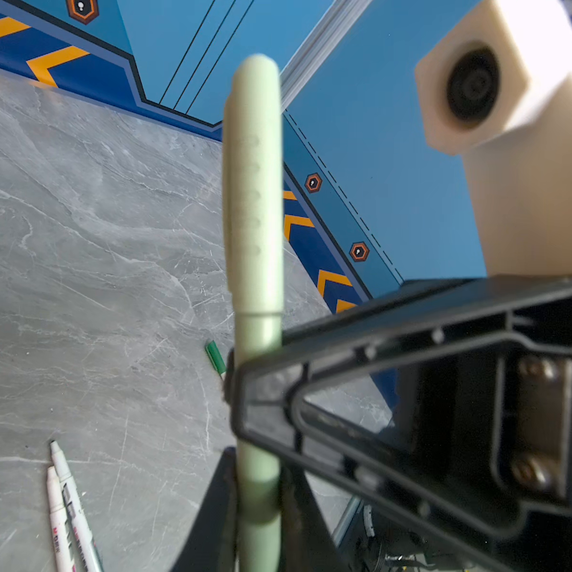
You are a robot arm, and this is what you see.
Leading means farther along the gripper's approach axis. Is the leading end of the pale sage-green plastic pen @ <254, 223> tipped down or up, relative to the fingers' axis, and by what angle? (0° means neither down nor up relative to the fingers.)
up by 63 degrees

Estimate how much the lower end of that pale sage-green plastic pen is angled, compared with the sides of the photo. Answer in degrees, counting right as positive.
2

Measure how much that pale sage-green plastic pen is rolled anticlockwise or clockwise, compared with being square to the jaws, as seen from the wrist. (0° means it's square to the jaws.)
anticlockwise by 3 degrees

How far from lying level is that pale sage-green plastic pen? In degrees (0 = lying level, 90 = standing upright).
31 degrees

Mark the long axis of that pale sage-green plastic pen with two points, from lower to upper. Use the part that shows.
<260, 367> and <247, 54>

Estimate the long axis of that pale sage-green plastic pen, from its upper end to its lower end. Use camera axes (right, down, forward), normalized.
[0.04, 1.00, 0.02]

